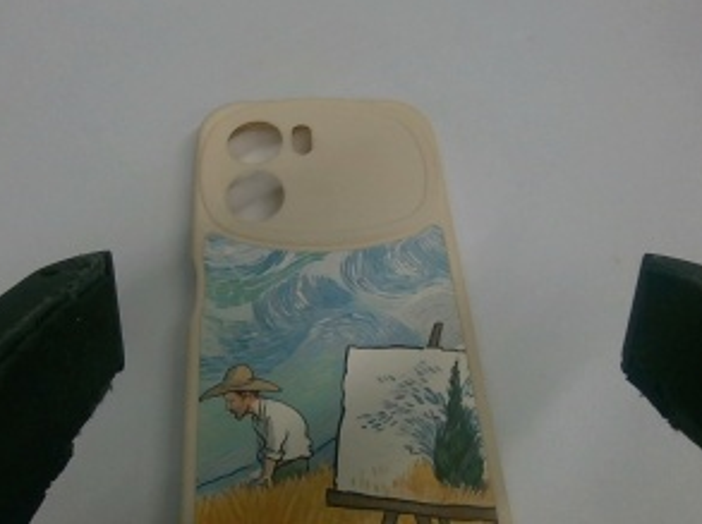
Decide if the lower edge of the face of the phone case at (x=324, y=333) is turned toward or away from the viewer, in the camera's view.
toward the viewer

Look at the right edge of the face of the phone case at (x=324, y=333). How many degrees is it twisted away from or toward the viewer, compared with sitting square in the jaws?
4 deg away from the viewer

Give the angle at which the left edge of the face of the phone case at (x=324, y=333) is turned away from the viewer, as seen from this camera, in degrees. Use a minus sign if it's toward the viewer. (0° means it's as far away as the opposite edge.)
-4

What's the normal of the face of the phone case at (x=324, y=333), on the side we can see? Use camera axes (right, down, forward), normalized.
(0.11, -0.42, -0.90)

